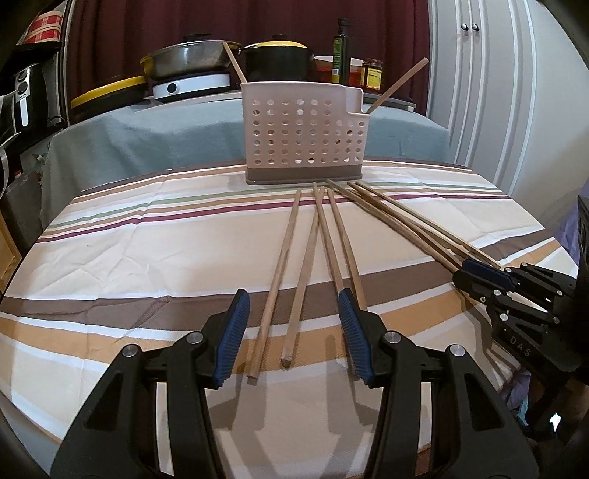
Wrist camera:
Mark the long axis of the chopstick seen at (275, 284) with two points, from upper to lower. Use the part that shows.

(301, 188) and (251, 378)

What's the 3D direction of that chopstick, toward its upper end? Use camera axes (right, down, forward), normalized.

x=0.14, y=-0.60, z=0.79

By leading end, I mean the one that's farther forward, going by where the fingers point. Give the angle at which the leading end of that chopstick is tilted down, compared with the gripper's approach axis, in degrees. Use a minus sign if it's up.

-22

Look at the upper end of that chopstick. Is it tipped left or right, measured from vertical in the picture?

Right.

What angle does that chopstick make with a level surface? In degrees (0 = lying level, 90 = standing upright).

1 degree.

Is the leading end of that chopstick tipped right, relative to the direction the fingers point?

Yes.

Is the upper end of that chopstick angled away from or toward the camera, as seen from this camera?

Away.

